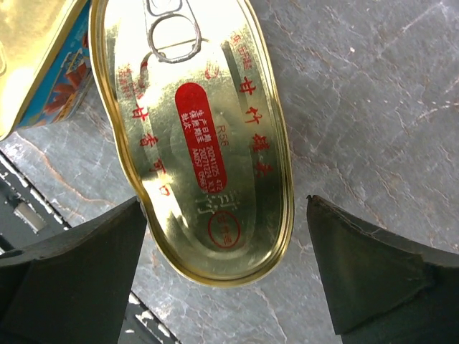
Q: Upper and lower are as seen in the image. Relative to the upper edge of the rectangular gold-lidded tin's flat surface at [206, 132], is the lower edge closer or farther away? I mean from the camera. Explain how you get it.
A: Normal (right, down, forward): x=0.00, y=0.30, z=-0.95
Result: Farther away.
